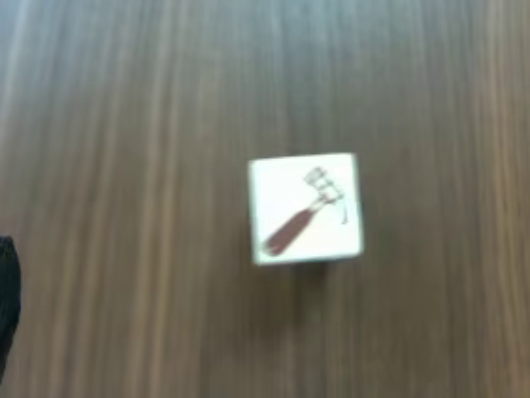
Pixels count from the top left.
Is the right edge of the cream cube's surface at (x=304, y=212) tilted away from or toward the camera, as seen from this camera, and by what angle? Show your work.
Normal (right, down, forward): [0.05, 0.08, -1.00]
Result: away from the camera by 6 degrees
